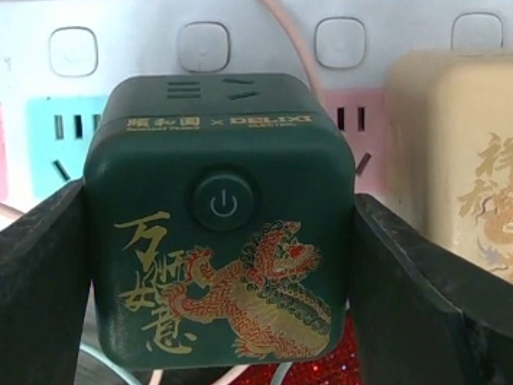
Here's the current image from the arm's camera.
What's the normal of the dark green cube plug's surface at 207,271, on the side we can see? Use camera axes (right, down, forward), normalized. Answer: [0.07, 0.36, -0.93]
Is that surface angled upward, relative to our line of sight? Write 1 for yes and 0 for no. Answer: 0
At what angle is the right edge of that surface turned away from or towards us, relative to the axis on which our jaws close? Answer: away by 2 degrees
